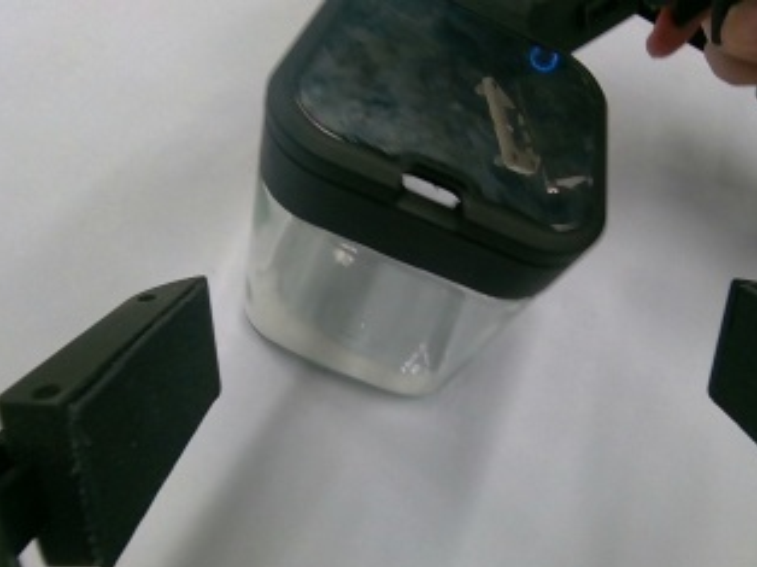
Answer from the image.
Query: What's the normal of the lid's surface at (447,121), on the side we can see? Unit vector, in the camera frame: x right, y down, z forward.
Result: [0.25, -0.50, -0.83]
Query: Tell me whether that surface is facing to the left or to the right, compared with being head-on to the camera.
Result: right
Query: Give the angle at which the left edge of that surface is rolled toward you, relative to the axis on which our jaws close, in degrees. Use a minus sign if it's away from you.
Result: 17
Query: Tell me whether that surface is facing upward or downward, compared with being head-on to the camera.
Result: up
